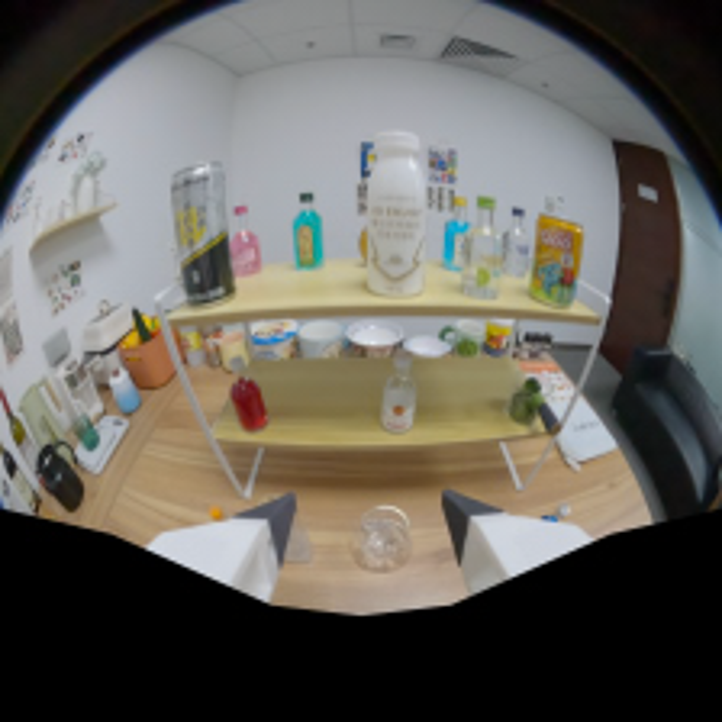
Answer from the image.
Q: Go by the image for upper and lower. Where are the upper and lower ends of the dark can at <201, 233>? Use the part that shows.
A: <197, 166> and <213, 301>
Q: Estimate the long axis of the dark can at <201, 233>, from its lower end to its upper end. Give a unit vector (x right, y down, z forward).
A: (-0.03, -0.85, -0.52)
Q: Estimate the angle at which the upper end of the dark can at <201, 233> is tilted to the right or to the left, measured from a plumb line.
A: 0°
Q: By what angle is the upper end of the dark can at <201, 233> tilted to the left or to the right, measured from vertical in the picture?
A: to the left by 7°
